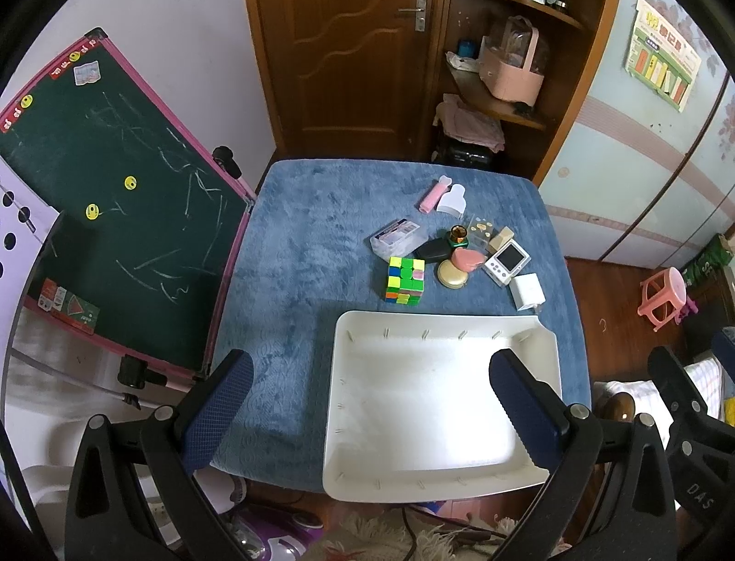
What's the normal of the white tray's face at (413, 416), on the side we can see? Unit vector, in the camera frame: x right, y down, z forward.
[0.01, -0.46, -0.89]

